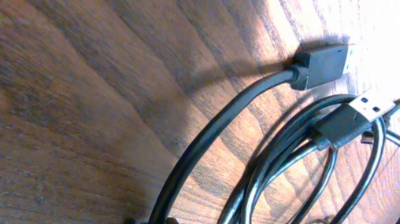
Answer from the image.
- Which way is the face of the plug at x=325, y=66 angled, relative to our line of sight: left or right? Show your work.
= Normal (right, down, forward): x=0.65, y=0.35, z=-0.67
Result: right
